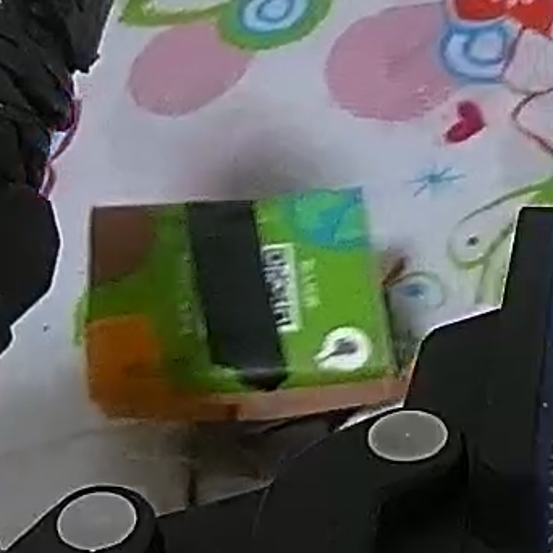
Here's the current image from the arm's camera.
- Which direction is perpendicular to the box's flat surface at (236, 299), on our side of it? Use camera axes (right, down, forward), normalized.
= (-0.09, -0.48, -0.87)
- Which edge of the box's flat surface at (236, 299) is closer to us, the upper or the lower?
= The lower edge
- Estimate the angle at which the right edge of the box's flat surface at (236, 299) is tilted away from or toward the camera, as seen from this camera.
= Toward the camera by 8 degrees
